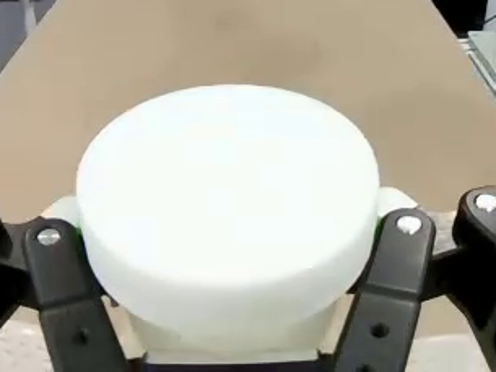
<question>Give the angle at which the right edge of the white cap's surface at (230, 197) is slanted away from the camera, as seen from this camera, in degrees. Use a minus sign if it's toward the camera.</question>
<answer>-3</answer>
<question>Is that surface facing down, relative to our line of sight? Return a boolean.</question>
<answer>false</answer>
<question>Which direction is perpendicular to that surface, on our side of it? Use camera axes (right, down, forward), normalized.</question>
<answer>x=-0.02, y=-0.68, z=-0.73</answer>
